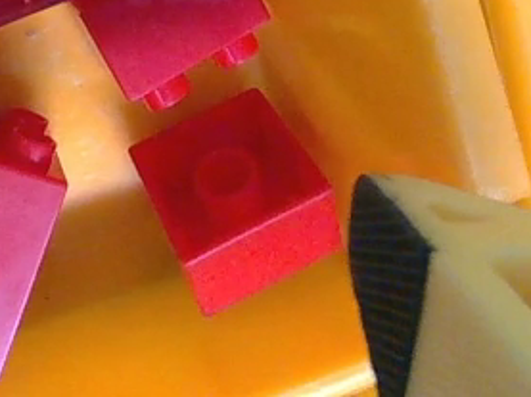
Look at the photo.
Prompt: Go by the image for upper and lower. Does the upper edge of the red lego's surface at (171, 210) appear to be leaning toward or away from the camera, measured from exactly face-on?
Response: Away.

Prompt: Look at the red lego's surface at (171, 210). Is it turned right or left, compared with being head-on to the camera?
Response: Left.

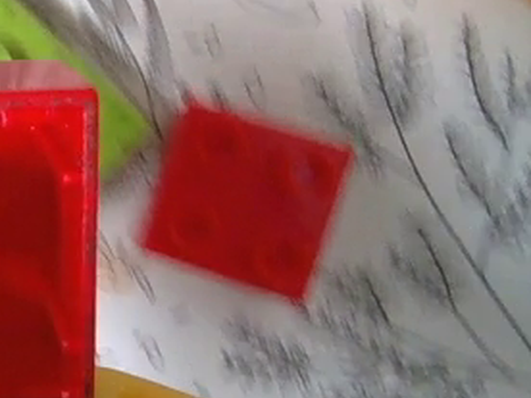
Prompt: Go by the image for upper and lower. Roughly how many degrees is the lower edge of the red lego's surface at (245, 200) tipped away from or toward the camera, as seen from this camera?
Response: 2 degrees toward.

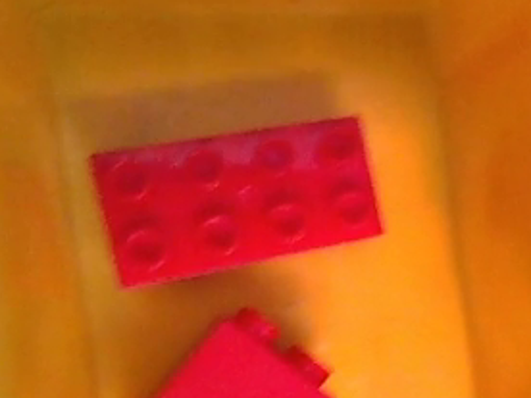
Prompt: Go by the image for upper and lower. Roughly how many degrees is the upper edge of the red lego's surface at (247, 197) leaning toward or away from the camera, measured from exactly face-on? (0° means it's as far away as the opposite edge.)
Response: 5 degrees away.

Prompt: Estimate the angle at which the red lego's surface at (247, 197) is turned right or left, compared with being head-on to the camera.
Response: 5 degrees right.

